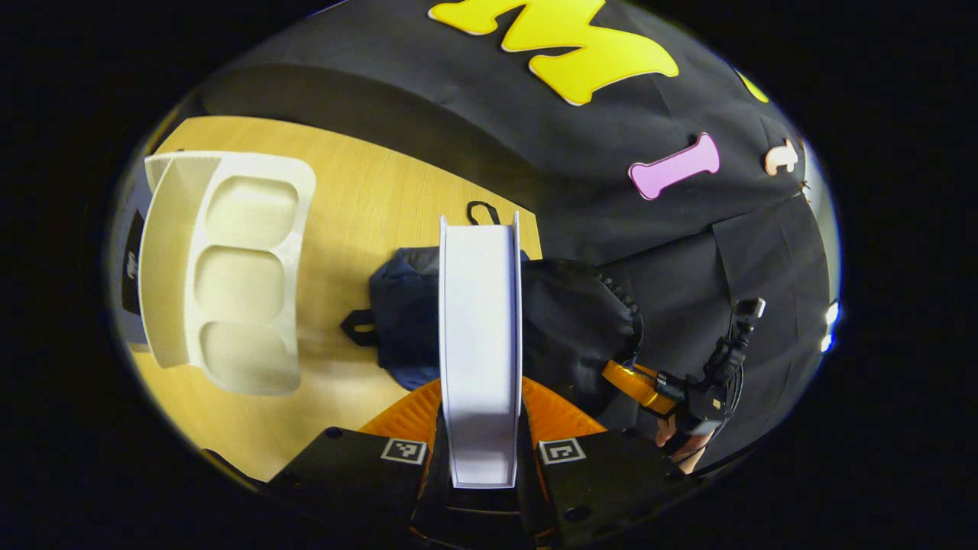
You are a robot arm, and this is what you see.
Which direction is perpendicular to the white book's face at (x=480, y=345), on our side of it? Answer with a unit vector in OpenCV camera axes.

x=0.02, y=-0.18, z=-0.98

